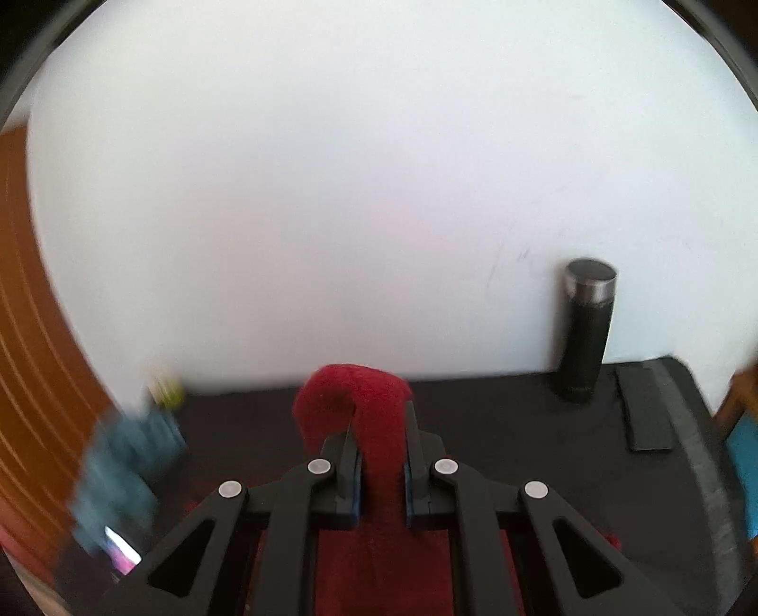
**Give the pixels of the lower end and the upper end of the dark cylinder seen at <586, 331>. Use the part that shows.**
<571, 402> and <592, 258>

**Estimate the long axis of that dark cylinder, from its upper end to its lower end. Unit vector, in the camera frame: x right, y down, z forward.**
(0.22, 0.89, 0.39)

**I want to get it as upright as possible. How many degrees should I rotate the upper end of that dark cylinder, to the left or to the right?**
turn it 3° right

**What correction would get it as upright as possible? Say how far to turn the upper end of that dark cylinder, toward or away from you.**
turn it 3° toward me

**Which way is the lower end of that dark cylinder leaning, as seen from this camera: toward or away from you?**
away

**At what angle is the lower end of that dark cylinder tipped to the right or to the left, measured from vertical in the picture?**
8° left

